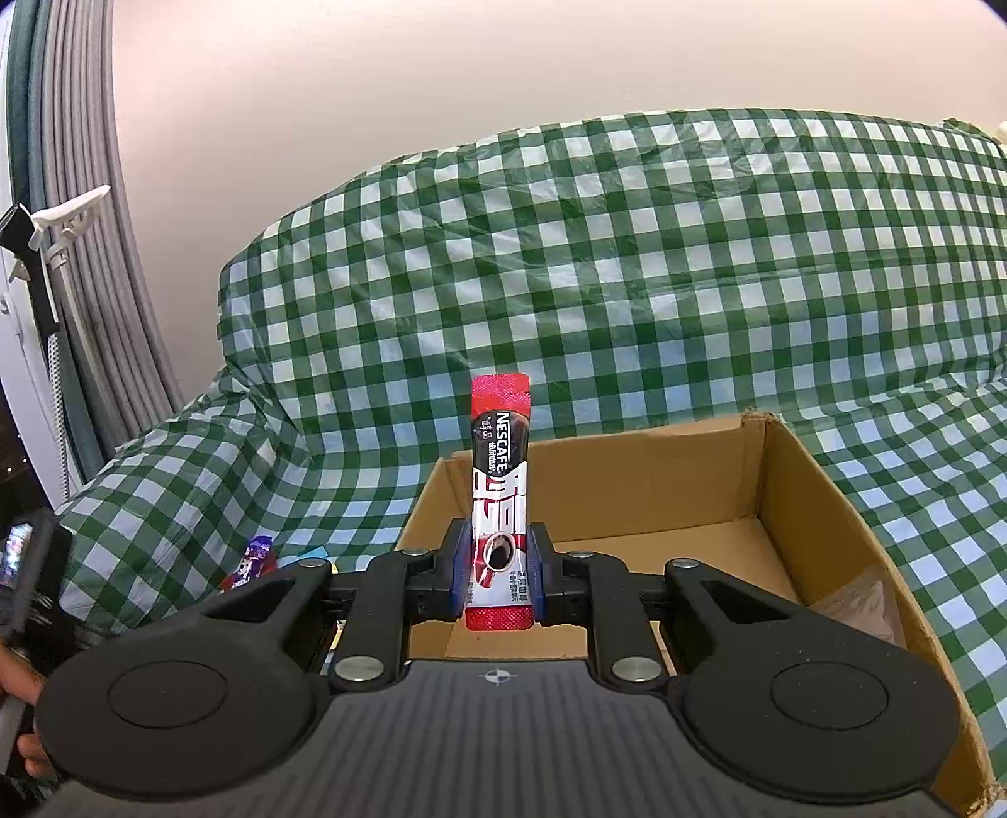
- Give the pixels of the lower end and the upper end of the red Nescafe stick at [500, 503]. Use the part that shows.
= [499, 631] and [502, 373]
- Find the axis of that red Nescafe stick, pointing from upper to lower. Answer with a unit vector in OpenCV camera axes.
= (-0.01, 0.75, -0.66)
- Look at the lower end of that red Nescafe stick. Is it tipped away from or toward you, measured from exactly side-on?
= Toward.
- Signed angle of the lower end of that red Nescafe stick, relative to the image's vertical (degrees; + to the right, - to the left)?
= -1
